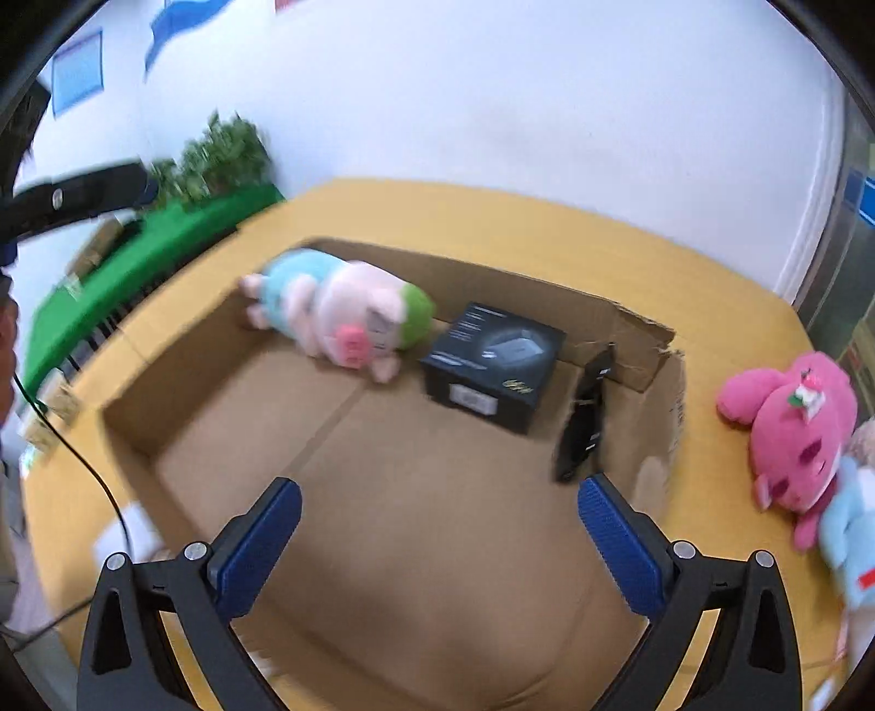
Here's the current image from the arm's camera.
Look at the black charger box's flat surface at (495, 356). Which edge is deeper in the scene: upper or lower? upper
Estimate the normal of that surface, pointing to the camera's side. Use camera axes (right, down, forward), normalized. (-0.04, -0.71, -0.70)
